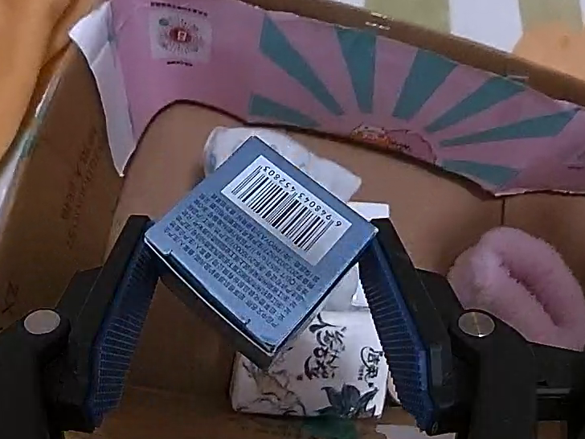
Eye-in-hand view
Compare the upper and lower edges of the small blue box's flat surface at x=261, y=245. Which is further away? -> the upper edge
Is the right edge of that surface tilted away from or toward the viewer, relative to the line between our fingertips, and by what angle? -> 2° away from the viewer
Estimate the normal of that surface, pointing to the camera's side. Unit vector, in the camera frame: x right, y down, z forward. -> x=0.10, y=-0.39, z=-0.92
